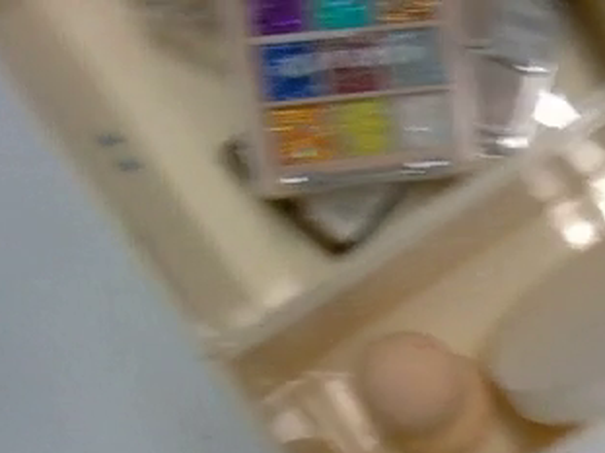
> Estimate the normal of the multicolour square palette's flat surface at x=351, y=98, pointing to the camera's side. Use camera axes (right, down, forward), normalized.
x=-0.23, y=-0.16, z=-0.96
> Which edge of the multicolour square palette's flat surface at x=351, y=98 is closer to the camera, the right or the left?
Right
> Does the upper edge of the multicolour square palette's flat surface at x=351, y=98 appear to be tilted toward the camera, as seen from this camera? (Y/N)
N
